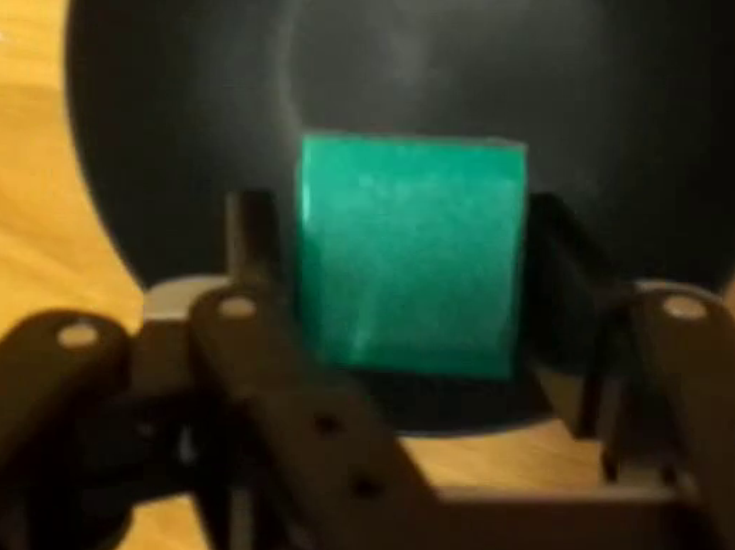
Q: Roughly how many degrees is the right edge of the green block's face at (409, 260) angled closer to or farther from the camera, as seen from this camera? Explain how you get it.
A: Normal (right, down, forward): x=0.03, y=0.10, z=-0.99
Result: farther from the camera by 4 deg
